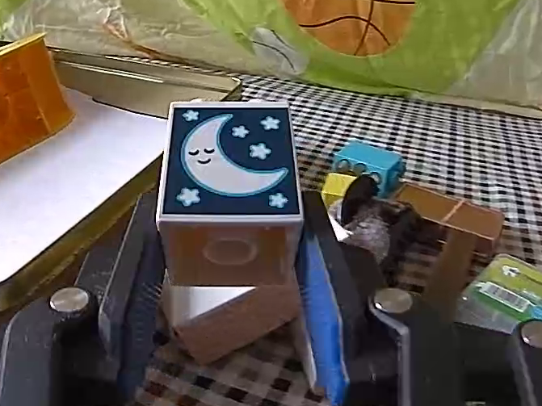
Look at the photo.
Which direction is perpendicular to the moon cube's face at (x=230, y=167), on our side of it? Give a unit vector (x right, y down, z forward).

x=0.05, y=-0.58, z=-0.81

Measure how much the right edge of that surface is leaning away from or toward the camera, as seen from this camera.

0 deg.

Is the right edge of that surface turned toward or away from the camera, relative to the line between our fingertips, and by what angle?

1 deg toward.

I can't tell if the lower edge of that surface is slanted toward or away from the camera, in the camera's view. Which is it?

Toward.

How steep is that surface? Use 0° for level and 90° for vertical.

24 deg.

